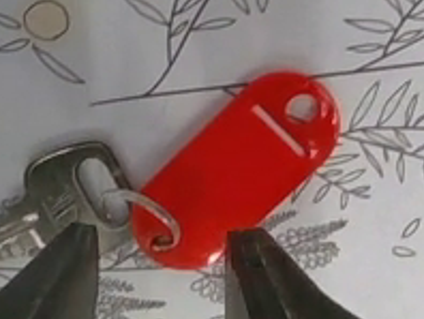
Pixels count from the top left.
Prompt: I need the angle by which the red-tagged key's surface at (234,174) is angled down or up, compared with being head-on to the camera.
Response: 18° down.

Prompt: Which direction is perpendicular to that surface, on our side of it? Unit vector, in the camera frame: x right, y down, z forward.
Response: x=0.02, y=0.30, z=-0.95

